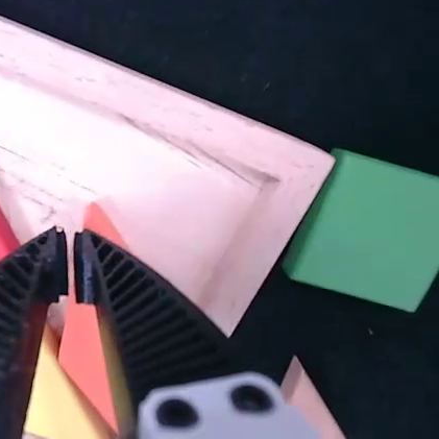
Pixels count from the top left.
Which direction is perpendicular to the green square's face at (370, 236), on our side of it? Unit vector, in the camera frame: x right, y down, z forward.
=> (0.15, 0.44, -0.89)
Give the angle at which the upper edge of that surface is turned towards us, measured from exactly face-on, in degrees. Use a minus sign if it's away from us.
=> 30
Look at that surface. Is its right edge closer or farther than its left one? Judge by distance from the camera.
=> farther
